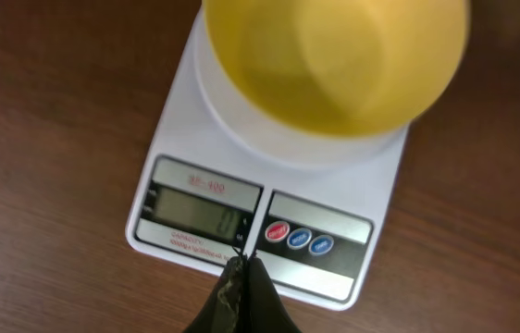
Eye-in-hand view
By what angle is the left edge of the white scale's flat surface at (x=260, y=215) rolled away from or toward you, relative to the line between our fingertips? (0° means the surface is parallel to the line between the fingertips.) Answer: Toward by 1°
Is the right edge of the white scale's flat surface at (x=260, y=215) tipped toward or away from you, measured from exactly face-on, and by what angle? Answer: Away by 3°
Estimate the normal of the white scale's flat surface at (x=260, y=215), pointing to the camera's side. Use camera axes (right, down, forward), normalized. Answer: (0.05, 0.01, -1.00)
